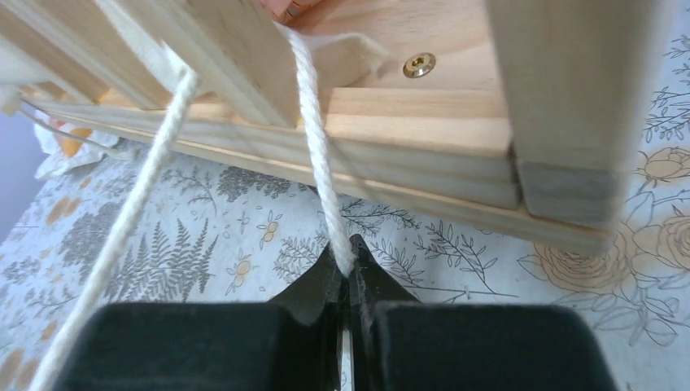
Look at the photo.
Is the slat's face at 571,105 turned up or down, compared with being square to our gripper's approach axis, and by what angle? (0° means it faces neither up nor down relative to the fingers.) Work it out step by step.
Normal (right, down, forward): [-0.45, 0.84, -0.30]
Fingers: [0.01, -0.76, 0.65]
Result: down by 20 deg
